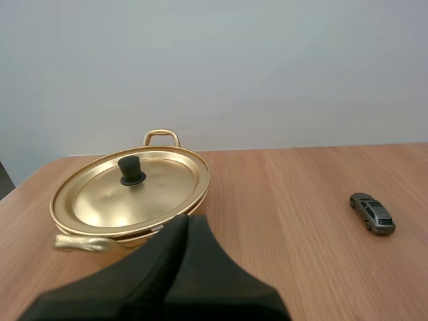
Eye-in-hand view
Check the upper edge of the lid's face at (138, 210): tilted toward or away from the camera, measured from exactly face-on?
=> Away from the camera.
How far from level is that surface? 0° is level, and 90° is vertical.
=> 1 degree.
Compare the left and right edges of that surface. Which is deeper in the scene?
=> The left edge.
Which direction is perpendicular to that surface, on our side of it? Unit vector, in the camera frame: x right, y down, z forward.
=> (-0.07, -0.87, -0.48)
